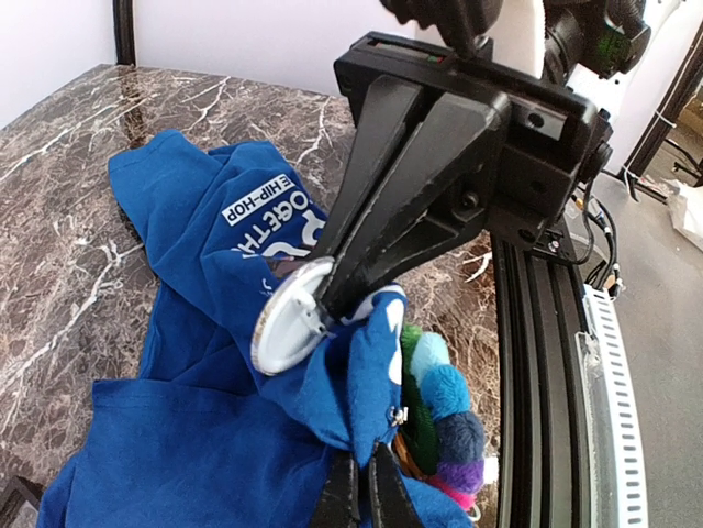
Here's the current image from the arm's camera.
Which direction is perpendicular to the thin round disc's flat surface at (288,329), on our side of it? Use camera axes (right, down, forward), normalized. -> (0.70, 0.35, -0.62)
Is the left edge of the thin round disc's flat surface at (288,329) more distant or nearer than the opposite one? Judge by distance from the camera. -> Nearer
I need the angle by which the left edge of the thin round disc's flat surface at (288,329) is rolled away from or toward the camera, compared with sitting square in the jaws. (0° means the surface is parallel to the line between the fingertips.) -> Toward by 44 degrees
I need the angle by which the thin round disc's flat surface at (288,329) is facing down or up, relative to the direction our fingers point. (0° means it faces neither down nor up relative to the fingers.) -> Down by 6 degrees
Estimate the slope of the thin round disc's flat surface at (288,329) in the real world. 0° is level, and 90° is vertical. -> 69 degrees
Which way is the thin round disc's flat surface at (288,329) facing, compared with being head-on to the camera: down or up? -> Down
